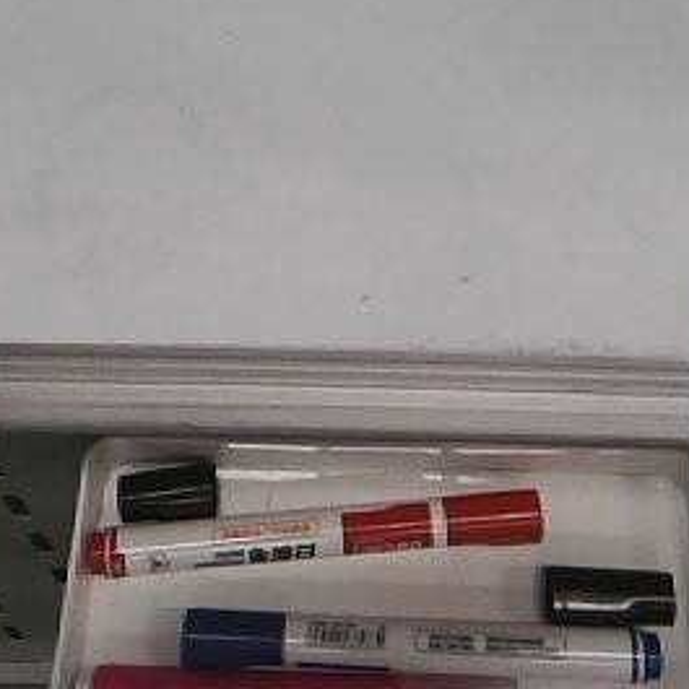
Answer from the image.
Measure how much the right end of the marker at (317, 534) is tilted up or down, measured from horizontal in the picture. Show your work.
Ends: right (542, 516); left (87, 554)
Result: 5 deg up
